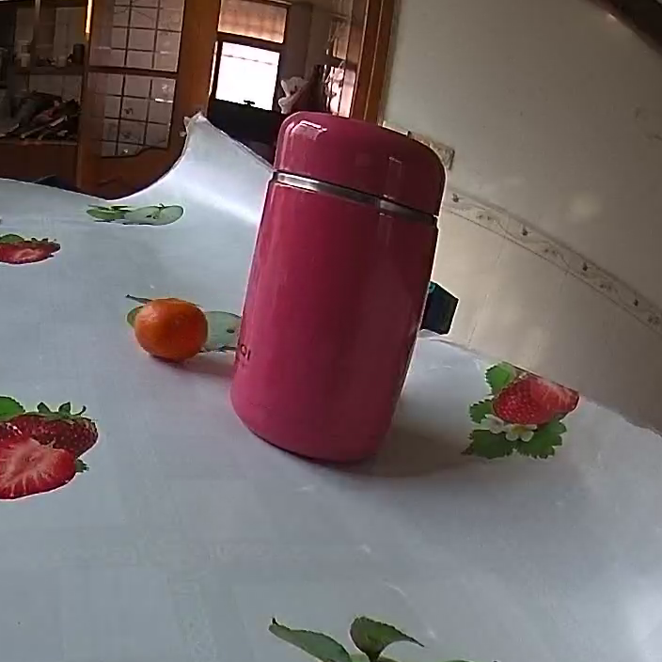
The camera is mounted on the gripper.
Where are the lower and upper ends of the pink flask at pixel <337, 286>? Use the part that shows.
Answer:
<299, 453> and <361, 121>
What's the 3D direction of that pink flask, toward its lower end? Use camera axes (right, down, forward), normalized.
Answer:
(-0.24, 0.95, 0.19)
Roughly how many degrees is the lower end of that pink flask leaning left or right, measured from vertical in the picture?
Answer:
11° left.
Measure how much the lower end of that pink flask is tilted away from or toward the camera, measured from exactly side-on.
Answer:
7° away from the camera.
